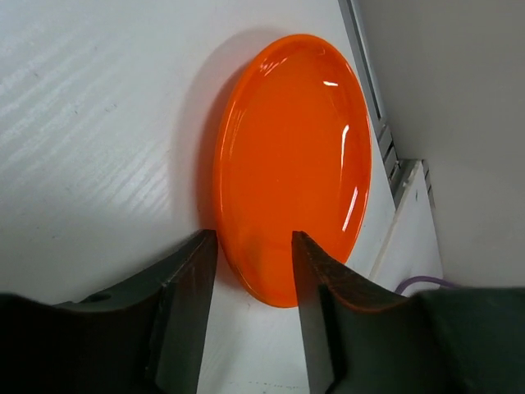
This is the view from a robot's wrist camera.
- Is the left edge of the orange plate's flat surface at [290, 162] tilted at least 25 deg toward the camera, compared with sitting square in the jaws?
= yes
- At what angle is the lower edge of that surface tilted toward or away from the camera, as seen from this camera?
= away from the camera by 5 deg
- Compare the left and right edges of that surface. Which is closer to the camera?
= the left edge
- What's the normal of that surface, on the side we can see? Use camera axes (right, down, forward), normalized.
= [0.74, 0.12, -0.67]
